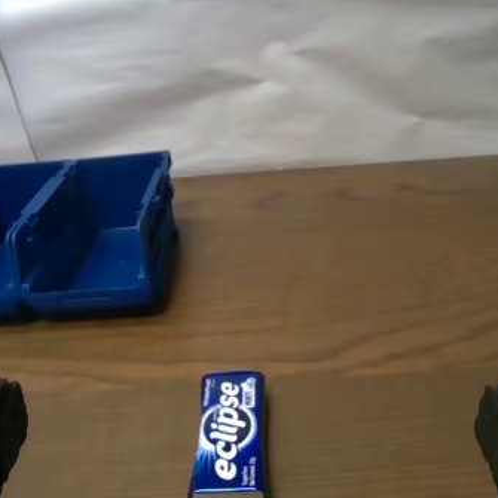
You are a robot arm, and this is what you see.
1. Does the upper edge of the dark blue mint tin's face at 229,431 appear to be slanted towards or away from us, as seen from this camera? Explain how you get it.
Normal (right, down, forward): [-0.02, -0.85, -0.52]
Result: away
